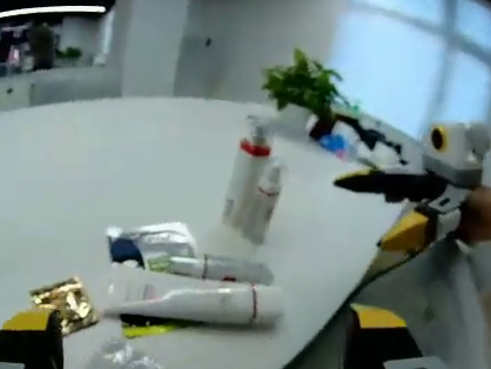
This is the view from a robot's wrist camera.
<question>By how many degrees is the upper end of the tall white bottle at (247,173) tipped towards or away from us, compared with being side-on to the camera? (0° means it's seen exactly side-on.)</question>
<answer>20° towards us</answer>
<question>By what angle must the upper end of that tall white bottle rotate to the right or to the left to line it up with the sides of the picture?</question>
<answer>turn it 18° to the left</answer>
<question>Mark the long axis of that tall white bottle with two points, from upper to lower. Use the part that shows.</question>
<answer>(264,120) and (229,225)</answer>
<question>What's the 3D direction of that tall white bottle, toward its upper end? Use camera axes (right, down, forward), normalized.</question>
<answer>x=0.30, y=-0.88, z=-0.37</answer>
